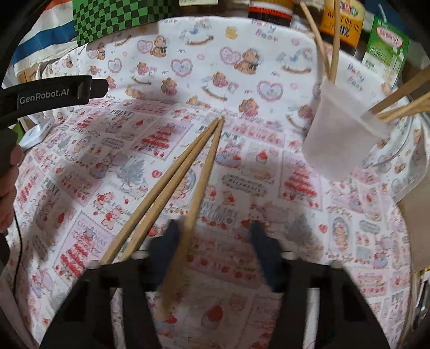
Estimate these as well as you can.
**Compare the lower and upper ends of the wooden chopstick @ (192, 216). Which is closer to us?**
Lower

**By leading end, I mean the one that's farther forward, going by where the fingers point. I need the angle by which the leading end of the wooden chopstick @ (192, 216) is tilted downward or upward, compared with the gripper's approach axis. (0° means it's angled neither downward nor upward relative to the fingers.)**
Up by 38 degrees

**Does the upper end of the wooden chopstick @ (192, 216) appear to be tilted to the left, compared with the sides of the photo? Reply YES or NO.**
NO

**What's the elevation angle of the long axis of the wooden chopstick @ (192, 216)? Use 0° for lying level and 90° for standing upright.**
0 degrees

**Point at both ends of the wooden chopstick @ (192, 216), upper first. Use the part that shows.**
(223, 119) and (164, 312)

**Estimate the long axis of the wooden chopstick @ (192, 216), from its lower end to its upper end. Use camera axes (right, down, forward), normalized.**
x=0.21, y=-0.76, z=0.62

